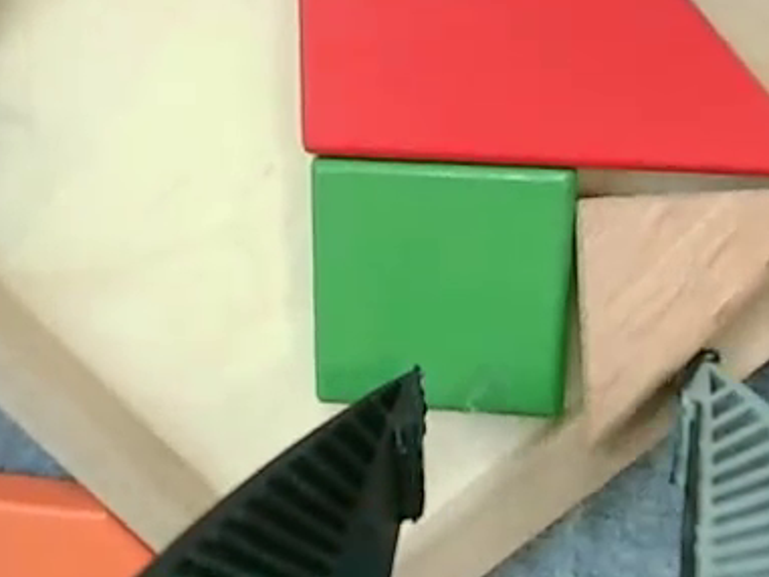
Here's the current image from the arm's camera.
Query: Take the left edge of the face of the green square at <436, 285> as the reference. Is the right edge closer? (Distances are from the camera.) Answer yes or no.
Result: yes
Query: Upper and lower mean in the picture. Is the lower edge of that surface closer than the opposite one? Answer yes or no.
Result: no
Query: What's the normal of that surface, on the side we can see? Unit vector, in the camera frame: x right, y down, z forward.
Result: [-0.21, 0.30, -0.93]
